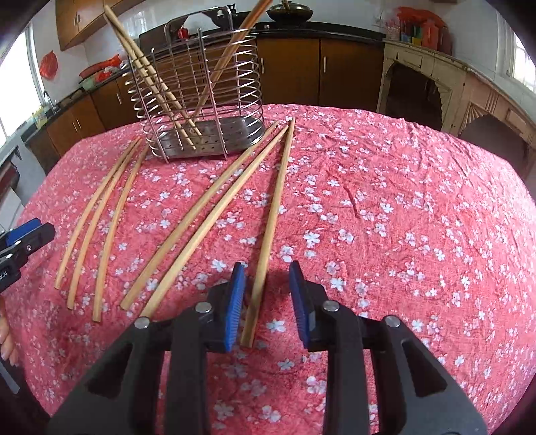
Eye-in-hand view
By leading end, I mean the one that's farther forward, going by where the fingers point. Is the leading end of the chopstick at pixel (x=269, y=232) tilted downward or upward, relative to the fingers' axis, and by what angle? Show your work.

Ends: upper (x=293, y=118); lower (x=245, y=346)
Axis, lower to upper (right, down, forward): [0.18, -0.78, 0.60]
Fingers: [-0.01, -0.25, 0.97]
Result: Upward by 38°

